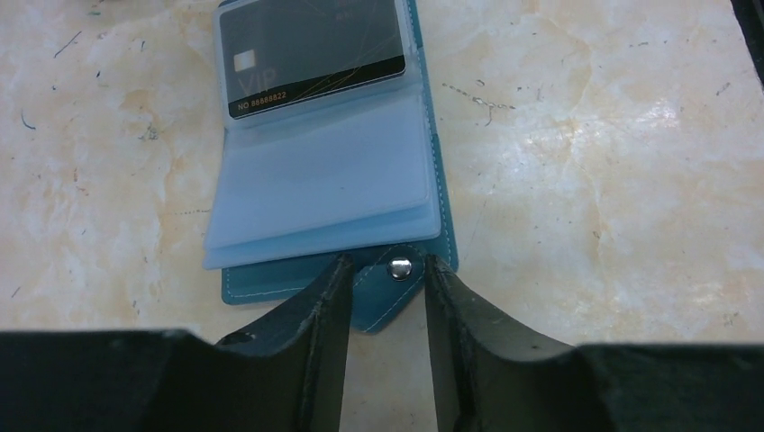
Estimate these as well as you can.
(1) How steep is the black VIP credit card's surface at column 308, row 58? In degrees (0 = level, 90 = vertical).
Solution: 6 deg
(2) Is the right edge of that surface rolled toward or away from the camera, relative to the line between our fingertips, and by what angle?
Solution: 11 deg toward the camera
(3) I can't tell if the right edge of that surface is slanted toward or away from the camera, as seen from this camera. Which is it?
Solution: Toward the camera
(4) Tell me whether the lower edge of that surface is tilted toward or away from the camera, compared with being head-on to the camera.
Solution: Toward the camera
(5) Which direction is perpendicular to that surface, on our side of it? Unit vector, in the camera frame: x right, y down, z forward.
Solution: (-0.20, -0.12, -0.97)
